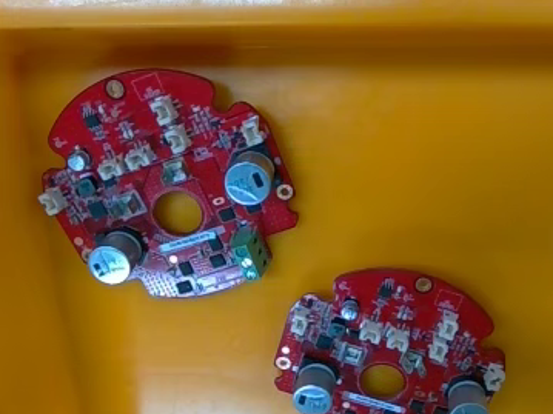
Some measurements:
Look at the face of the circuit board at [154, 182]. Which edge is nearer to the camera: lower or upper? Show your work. Normal (right, down, forward): [-0.10, 0.38, -0.92]
Result: upper
